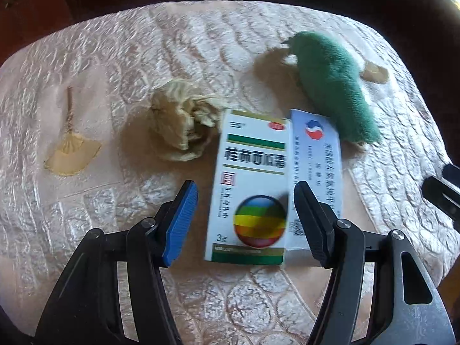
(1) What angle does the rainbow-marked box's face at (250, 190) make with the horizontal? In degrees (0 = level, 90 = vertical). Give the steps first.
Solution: Normal (right, down, forward): x=0.12, y=-0.19, z=-0.97
Up: x=0.09, y=-0.21, z=-0.97
Result: 2 deg
